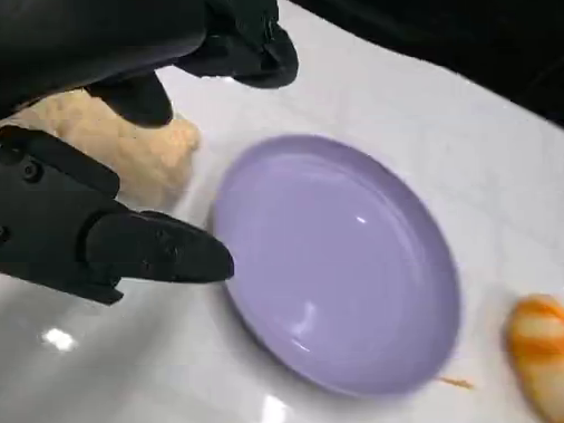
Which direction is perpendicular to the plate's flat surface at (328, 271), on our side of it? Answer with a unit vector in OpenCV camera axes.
[0.42, -0.47, -0.78]
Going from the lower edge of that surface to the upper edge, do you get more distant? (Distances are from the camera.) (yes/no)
yes
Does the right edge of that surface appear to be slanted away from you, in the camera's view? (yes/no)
yes
